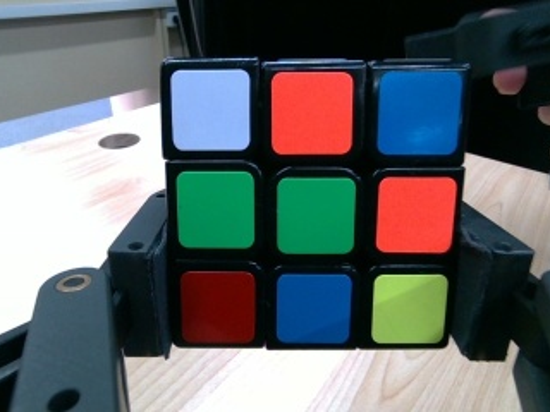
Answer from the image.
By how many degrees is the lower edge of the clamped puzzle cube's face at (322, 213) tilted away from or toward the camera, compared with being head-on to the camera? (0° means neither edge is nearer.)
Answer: Away from the camera by 12°
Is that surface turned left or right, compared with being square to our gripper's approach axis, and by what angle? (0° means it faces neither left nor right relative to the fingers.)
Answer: Left by 3°
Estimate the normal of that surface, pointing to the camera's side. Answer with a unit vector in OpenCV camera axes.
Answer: (-0.01, 0.18, -0.98)
